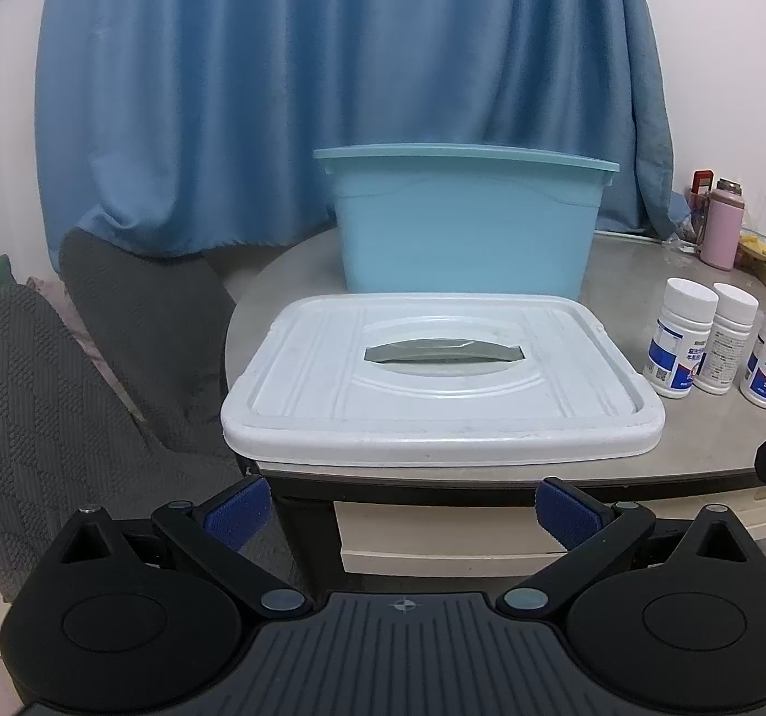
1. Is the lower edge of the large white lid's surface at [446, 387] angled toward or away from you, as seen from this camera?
toward
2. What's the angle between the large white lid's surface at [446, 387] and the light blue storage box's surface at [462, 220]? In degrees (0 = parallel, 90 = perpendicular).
86°
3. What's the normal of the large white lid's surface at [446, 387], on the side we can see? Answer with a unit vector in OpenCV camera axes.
[-0.06, -0.86, -0.51]
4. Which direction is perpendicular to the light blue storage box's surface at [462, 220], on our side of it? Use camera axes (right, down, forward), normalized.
[-0.09, 0.57, -0.82]
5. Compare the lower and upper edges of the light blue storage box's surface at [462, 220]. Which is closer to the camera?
upper
